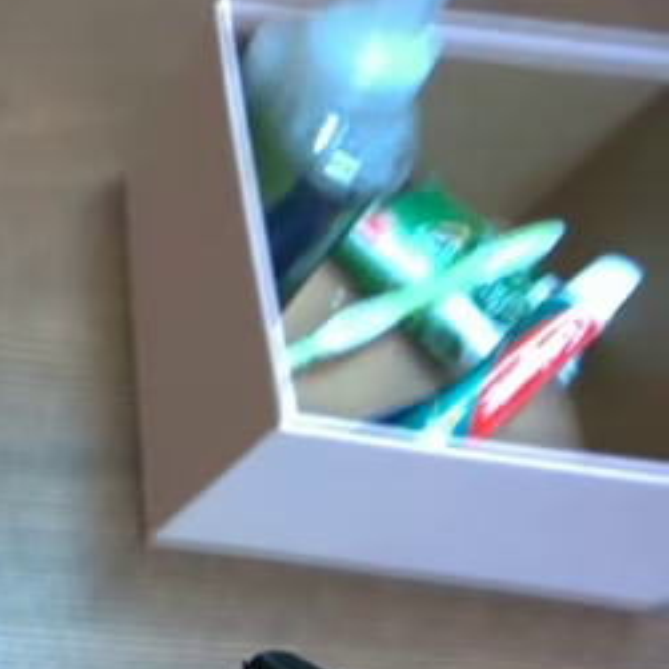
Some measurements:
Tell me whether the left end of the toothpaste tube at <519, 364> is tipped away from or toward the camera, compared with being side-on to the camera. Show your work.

Ends: left <418, 451>; right <635, 264>
Axis, right to left (right, down, forward): x=-0.65, y=0.66, z=-0.38
Result: Toward

